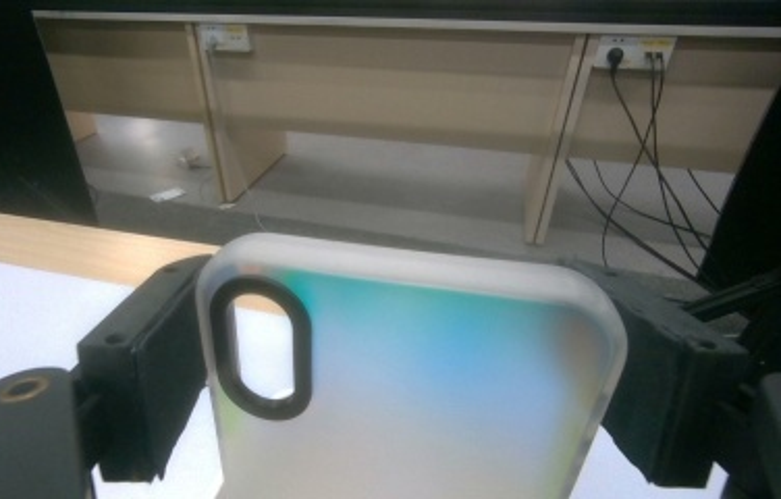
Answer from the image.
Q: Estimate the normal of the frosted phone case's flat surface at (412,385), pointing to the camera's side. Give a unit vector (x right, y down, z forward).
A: x=-0.04, y=0.40, z=-0.92
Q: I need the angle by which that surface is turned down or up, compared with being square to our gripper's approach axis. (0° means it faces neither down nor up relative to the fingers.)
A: down by 6°
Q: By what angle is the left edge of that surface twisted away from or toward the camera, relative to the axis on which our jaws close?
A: away by 8°
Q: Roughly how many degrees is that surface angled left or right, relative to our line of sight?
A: left by 1°
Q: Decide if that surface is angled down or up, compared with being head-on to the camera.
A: down
